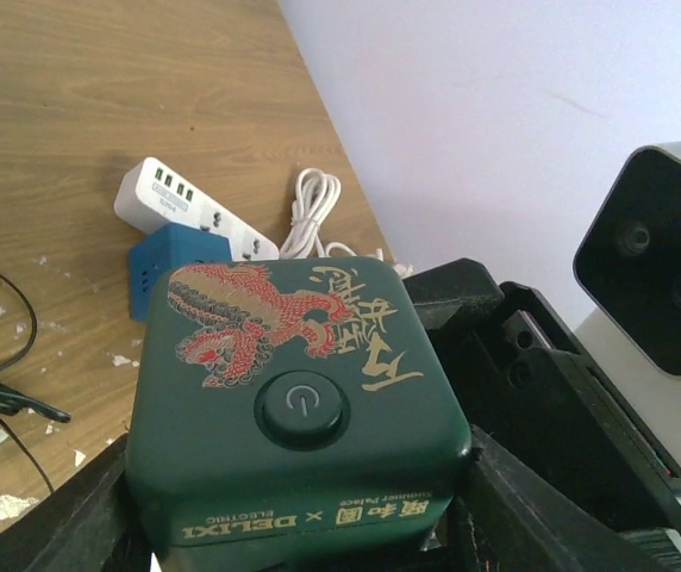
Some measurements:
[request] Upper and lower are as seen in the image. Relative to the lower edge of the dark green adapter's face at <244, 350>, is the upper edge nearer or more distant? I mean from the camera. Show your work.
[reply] Normal (right, down, forward): (0.10, -0.74, -0.66)
Result: more distant
